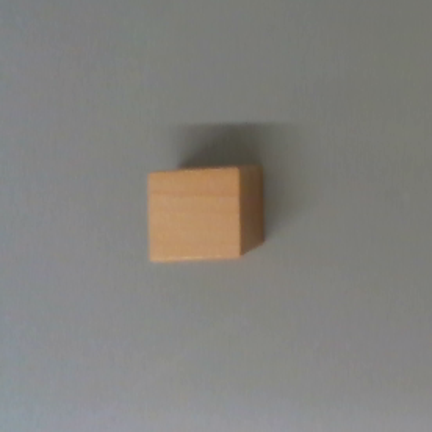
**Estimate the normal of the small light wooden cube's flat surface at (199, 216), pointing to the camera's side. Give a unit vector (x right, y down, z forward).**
[-0.28, 0.10, -0.95]

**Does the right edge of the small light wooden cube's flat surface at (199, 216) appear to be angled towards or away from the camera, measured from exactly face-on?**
towards the camera

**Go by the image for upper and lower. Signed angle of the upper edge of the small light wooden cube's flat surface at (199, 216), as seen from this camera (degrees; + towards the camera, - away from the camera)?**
6

